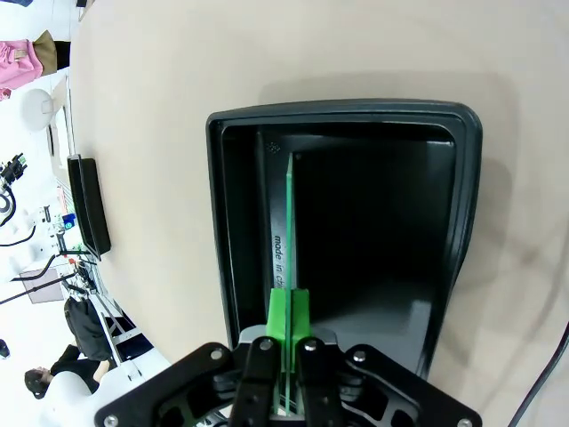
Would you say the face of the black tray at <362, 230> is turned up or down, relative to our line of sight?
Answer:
down
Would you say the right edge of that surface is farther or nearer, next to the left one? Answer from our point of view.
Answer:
nearer
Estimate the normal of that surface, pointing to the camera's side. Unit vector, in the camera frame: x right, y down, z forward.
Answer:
(-0.66, 0.24, -0.71)
